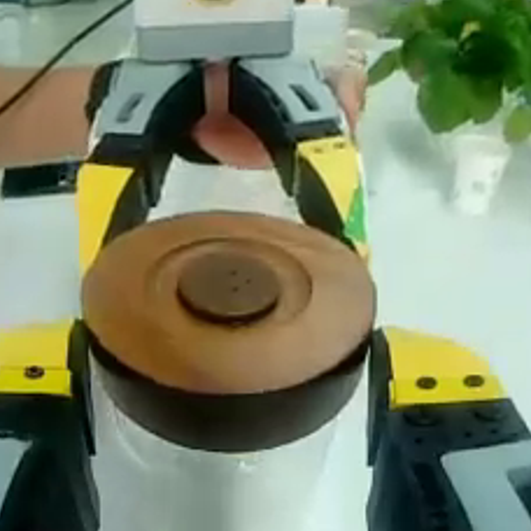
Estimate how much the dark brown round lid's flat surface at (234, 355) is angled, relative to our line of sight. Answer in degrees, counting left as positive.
-1

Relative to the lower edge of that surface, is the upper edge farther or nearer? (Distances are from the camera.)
farther

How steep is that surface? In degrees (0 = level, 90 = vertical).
6°

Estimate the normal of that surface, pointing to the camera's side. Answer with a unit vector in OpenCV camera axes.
[0.05, -0.74, -0.67]

